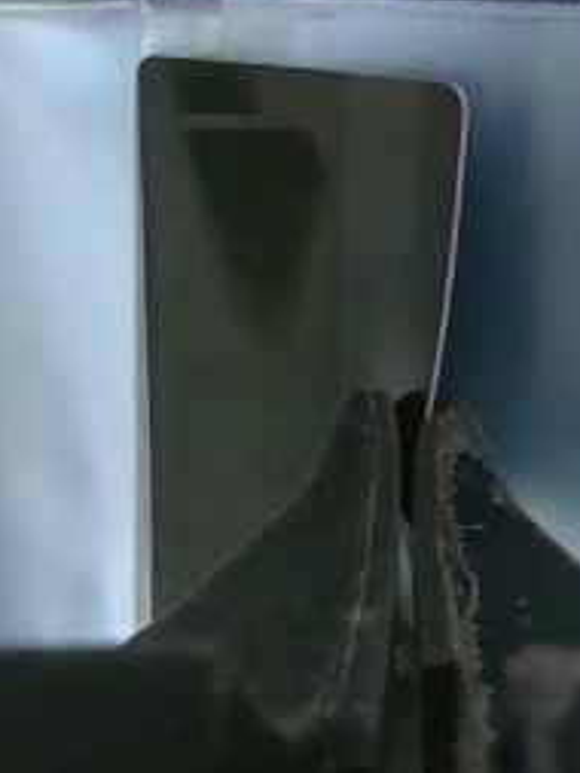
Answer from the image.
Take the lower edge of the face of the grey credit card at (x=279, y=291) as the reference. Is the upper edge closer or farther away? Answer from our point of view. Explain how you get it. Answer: Normal (right, down, forward): x=-0.59, y=0.24, z=-0.77
Result: Closer
